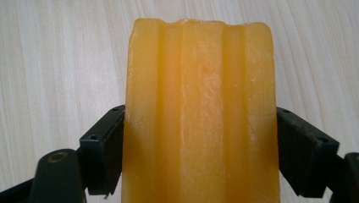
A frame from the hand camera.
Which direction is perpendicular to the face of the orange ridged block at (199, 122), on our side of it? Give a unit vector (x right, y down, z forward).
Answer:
(-0.02, -0.14, -0.99)
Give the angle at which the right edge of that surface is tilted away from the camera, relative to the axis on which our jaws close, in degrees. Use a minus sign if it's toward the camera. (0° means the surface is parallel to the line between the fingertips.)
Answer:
-1
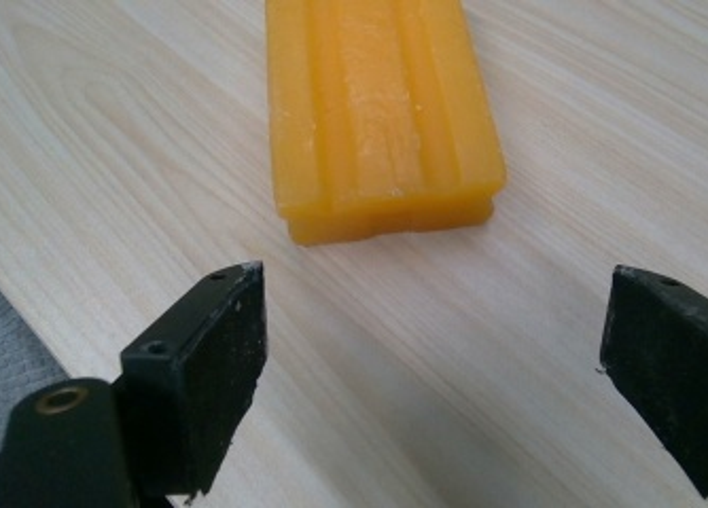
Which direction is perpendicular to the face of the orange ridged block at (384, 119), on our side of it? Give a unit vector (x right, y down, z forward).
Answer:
(-0.07, -0.34, -0.94)
